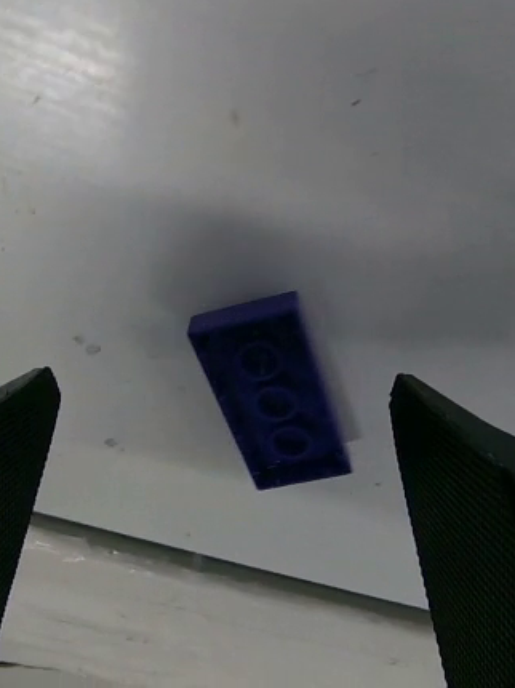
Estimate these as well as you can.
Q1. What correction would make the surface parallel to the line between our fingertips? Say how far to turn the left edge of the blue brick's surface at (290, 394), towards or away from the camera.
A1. Turn it towards the camera by 2°

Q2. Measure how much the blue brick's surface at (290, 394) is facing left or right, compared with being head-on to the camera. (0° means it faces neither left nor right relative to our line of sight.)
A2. 0°

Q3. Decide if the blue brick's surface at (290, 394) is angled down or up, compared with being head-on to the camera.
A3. Down

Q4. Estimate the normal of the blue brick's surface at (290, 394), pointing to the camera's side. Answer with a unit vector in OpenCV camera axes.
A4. x=-0.04, y=0.57, z=-0.82

